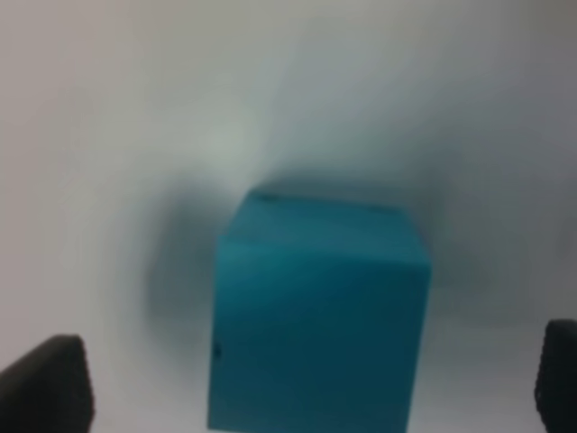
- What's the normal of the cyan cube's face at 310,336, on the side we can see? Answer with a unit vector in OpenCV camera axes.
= [-0.04, 0.23, -0.97]
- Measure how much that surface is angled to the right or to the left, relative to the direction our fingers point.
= Left by 4 deg
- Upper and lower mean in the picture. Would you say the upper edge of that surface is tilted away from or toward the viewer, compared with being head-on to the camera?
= Toward
